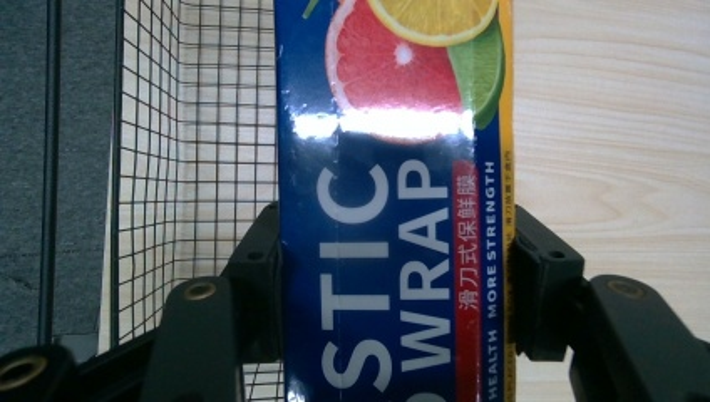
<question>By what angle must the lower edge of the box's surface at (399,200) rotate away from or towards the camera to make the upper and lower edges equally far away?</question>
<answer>0 deg</answer>
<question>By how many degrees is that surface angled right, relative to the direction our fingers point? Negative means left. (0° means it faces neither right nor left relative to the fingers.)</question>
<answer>-2</answer>
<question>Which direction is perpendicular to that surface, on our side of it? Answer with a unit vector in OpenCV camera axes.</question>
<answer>(-0.03, 0.00, -1.00)</answer>
